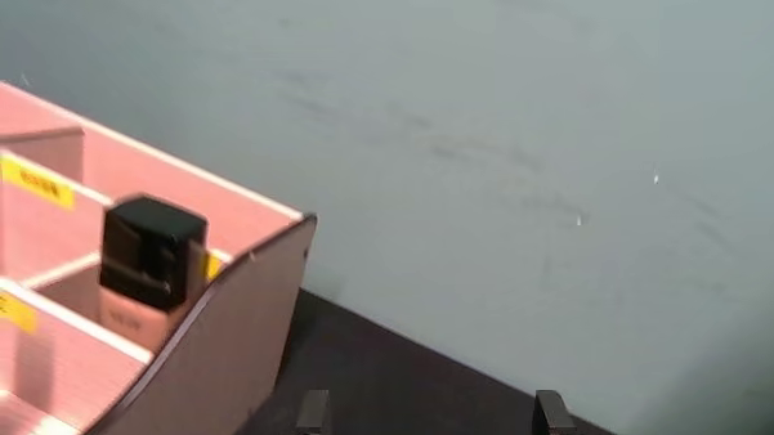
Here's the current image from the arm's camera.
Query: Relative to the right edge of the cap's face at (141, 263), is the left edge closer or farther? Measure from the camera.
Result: farther
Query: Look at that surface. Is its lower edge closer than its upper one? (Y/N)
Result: N
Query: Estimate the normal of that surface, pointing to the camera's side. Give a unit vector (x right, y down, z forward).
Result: x=-0.21, y=0.31, z=-0.92
